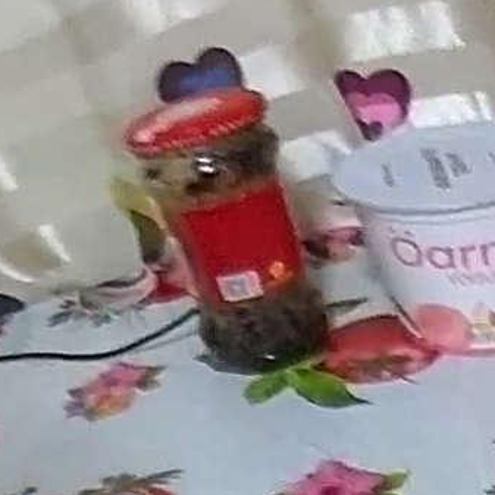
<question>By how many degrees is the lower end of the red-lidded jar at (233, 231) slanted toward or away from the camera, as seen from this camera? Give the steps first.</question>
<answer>Ends: lower (272, 368); upper (192, 95)
Axis, upper to lower (right, down, forward): x=0.24, y=0.89, z=0.38
Result: Away by 22°</answer>
